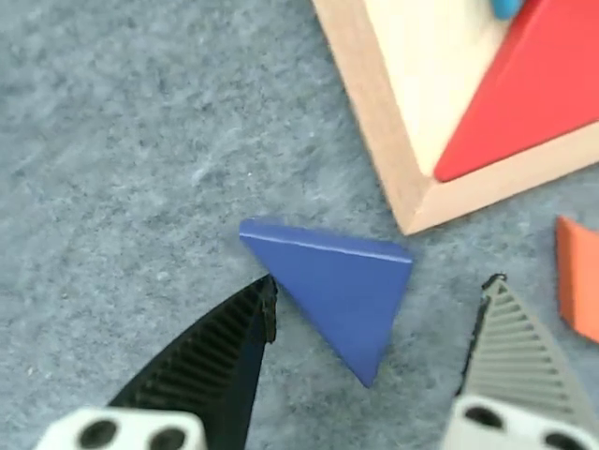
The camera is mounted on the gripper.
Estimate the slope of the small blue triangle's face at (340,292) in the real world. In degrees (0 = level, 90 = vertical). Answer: 5 degrees.
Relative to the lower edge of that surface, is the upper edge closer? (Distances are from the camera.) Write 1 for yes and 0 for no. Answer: 1
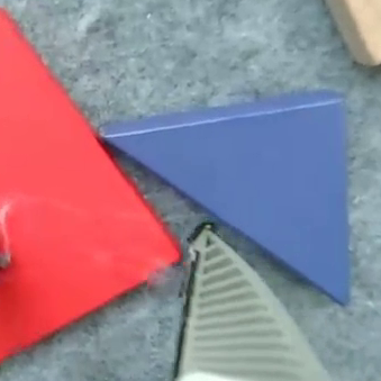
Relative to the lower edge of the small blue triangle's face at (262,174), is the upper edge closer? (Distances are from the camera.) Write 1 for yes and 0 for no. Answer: 1
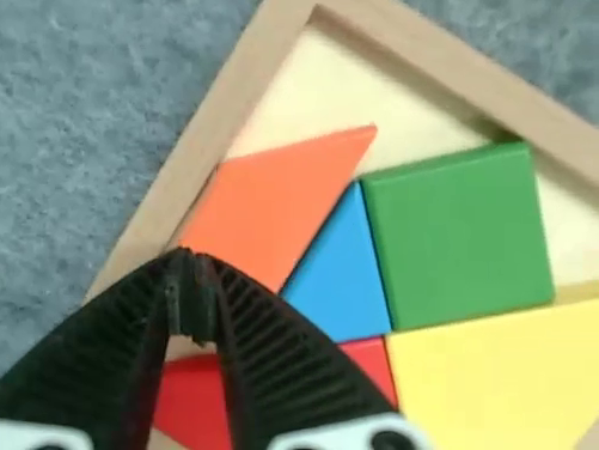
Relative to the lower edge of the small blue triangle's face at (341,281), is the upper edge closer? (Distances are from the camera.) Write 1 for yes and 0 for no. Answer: 1
